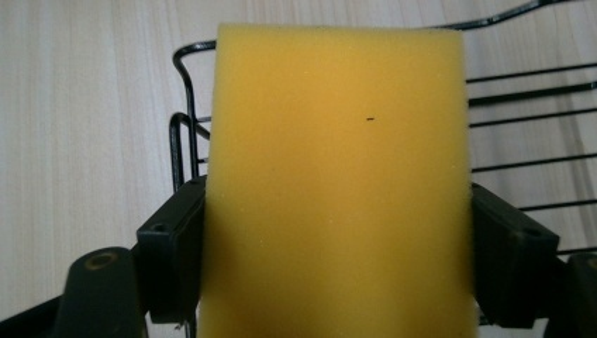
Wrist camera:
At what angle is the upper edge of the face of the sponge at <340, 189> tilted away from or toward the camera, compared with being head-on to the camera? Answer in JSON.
{"direction": "away", "degrees": 2}
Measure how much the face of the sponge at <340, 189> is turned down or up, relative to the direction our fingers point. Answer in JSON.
{"direction": "up", "degrees": 23}
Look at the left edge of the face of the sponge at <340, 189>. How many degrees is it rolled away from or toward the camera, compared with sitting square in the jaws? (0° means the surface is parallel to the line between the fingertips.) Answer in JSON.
{"direction": "none", "degrees": 0}
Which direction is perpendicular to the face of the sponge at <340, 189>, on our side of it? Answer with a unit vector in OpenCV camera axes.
(0.00, -0.09, -1.00)
